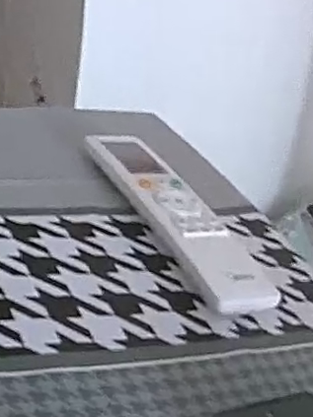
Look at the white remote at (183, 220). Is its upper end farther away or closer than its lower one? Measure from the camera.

Farther away

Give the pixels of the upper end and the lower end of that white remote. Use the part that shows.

(95, 127) and (262, 320)

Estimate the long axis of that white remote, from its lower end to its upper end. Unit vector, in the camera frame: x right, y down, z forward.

(-0.48, -0.51, 0.71)

